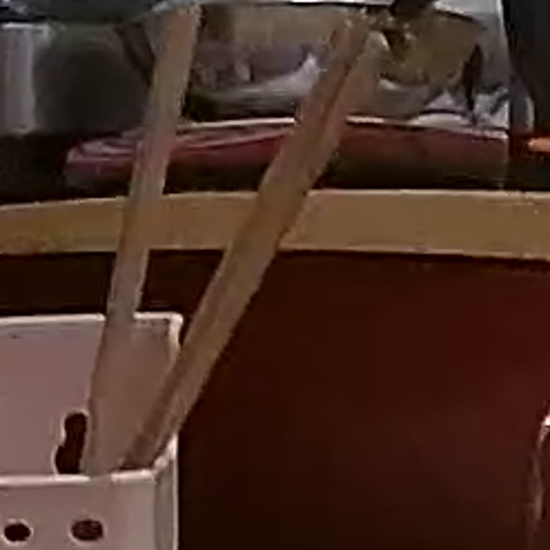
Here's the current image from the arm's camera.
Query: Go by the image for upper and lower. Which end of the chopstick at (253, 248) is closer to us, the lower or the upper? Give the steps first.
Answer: Ends: upper (378, 20); lower (133, 482)
Axis, lower to upper (right, down, forward): x=0.46, y=-0.88, z=-0.15
Result: upper
